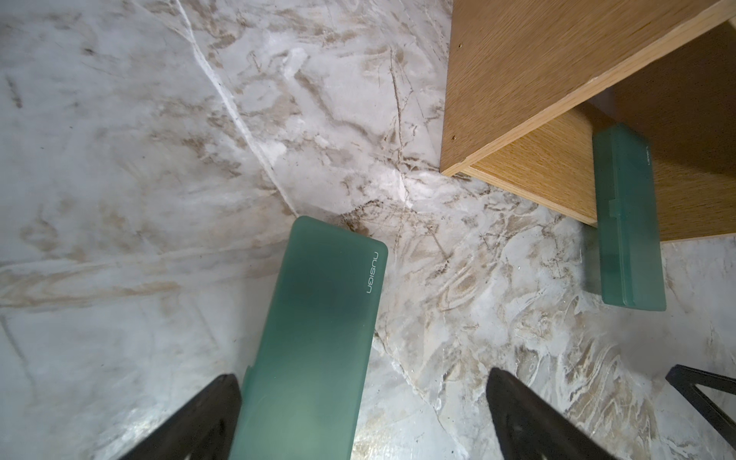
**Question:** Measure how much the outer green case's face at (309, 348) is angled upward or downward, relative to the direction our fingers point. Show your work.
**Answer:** Normal (right, down, forward): x=0.38, y=-0.24, z=-0.89
Fingers: x=-0.01, y=-0.42, z=0.91
Result: 40° upward

